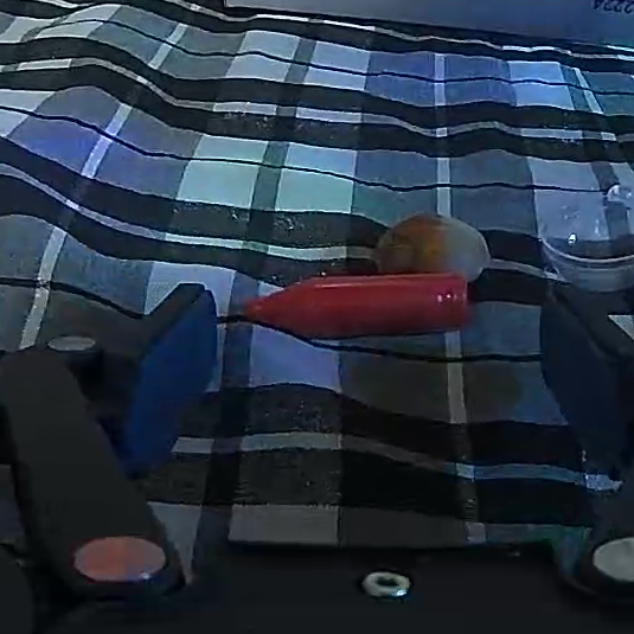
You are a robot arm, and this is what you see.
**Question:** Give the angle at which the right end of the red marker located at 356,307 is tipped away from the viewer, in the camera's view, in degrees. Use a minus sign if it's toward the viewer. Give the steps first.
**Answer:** Ends: right 469,299; left 243,313
Axis, left to right (right, down, forward): x=1.00, y=-0.06, z=0.01
Result: 3

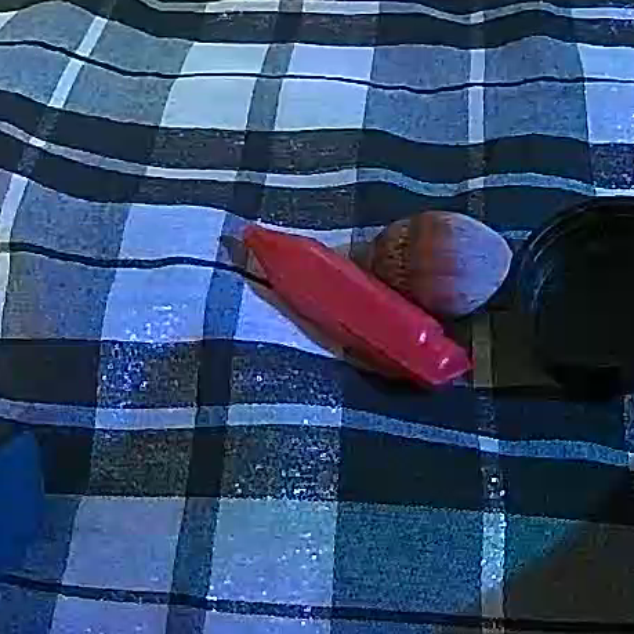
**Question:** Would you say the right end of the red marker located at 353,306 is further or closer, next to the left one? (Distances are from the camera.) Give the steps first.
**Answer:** Ends: right 461,382; left 245,230
Axis, left to right (right, down, forward): x=0.71, y=0.52, z=-0.47
Result: Closer

